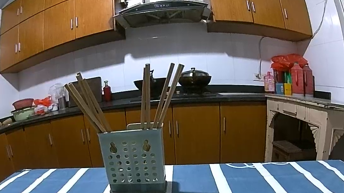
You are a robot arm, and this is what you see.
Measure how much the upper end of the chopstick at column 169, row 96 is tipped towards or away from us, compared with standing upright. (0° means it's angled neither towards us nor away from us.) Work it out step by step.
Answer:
Ends: upper column 181, row 64; lower column 157, row 129
Axis, lower to upper (right, down, forward): [0.34, -0.94, -0.07]
Up: [-0.06, -1.00, -0.03]
Result: 3 deg towards us
